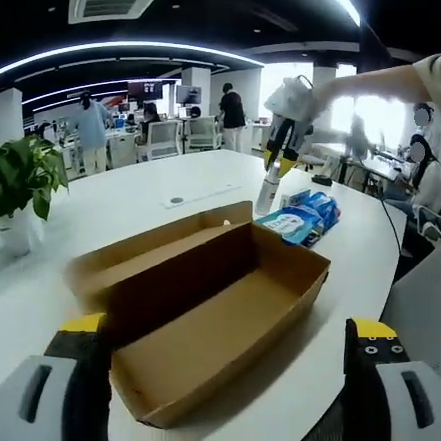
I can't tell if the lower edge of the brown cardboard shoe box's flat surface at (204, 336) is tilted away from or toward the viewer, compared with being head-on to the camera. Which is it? Toward.
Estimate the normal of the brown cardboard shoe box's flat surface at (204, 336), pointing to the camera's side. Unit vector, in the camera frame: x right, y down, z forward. x=0.02, y=-0.87, z=-0.49
